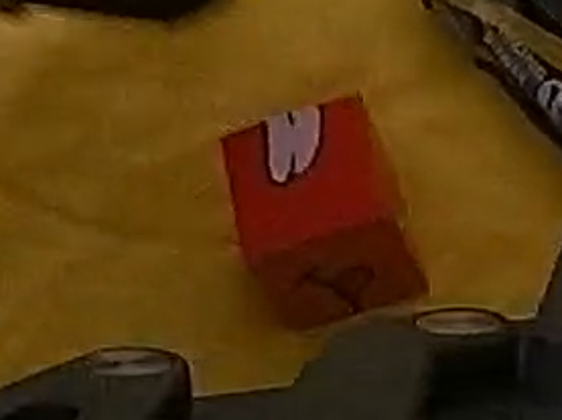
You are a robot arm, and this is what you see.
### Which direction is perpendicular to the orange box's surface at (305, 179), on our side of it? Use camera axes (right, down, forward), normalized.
x=-0.26, y=-0.49, z=-0.83

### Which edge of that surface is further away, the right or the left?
The left edge

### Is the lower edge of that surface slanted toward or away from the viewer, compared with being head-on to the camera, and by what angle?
32 deg toward the viewer

